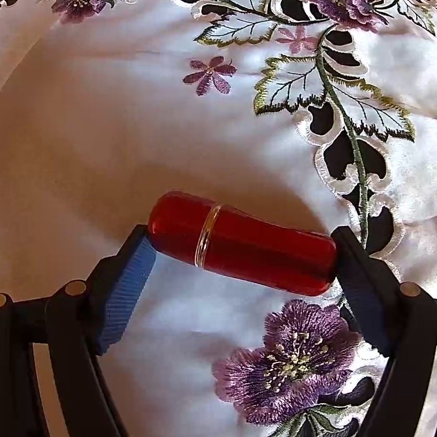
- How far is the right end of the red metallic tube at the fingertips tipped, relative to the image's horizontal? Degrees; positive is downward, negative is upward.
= 19
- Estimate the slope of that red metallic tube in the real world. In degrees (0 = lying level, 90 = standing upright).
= 1°
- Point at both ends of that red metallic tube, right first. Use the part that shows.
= 335,274 and 151,210
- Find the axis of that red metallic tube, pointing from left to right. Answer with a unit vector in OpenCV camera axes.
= (0.93, 0.34, -0.11)
